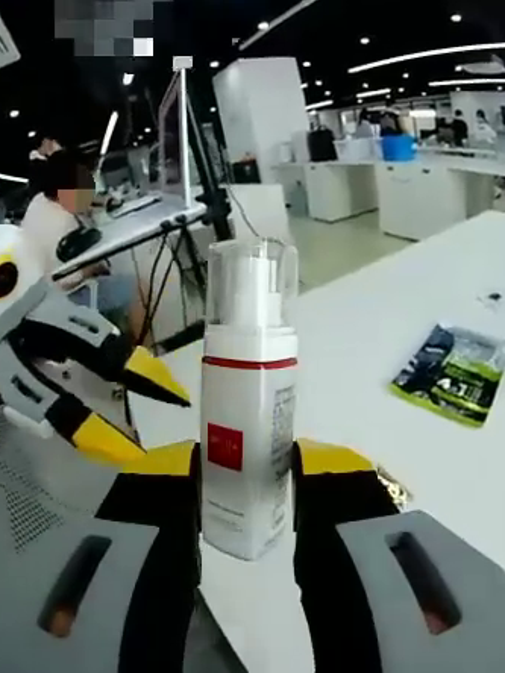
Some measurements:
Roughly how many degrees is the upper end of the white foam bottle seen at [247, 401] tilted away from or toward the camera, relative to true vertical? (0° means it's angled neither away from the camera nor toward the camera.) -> 28° away from the camera
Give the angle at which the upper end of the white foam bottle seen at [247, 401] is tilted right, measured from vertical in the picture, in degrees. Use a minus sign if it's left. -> 3
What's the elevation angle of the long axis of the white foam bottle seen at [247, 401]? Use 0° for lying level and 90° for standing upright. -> 57°
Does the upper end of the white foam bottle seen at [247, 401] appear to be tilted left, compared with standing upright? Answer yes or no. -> No
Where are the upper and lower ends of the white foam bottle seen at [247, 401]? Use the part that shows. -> [256, 239] and [237, 559]
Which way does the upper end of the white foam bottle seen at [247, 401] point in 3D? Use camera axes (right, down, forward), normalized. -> (0.06, -1.00, -0.04)
